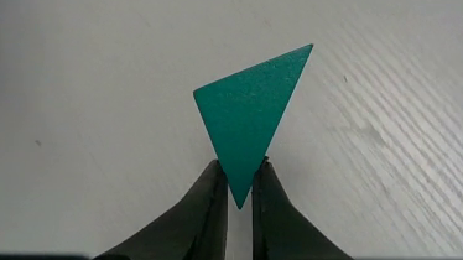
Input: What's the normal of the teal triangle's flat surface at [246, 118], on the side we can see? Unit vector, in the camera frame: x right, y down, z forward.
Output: x=-0.27, y=0.04, z=-0.96
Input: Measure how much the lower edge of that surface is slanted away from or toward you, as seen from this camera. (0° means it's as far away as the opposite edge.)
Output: away by 1 degree
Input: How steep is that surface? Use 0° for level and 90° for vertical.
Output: 14 degrees
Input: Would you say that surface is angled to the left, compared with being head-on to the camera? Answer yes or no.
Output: yes
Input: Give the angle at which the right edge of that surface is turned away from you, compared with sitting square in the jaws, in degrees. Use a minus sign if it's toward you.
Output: -12
